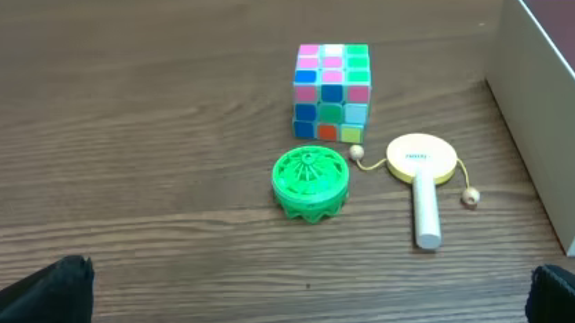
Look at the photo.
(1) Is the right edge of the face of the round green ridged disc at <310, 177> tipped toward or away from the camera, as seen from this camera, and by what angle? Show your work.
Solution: Normal (right, down, forward): x=-0.11, y=-0.66, z=-0.75
Result: toward by 5°
